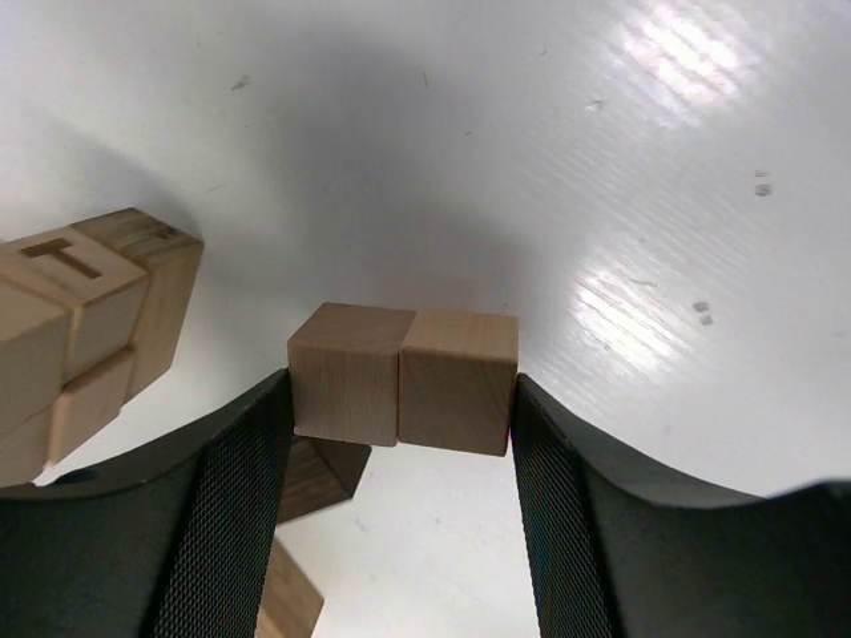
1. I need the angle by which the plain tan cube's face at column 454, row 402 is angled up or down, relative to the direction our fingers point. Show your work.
Normal (right, down, forward): (-0.14, 0.36, -0.92)
Fingers: (0.01, -0.77, 0.64)
Result: Up by 29 deg
